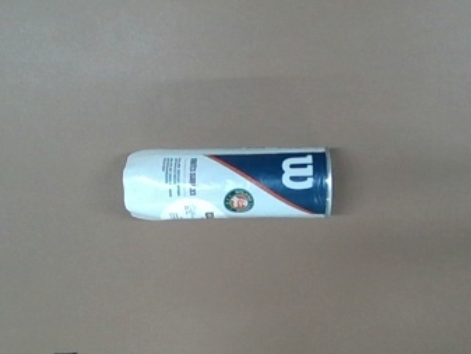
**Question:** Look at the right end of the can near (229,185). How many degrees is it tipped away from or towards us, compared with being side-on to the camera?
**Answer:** 2 degrees towards.

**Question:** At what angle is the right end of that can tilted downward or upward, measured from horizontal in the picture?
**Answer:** 1 degree up.

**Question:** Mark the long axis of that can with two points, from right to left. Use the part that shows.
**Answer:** (331,183) and (124,187)

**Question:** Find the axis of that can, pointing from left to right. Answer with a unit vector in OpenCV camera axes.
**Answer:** [1.00, -0.02, -0.03]

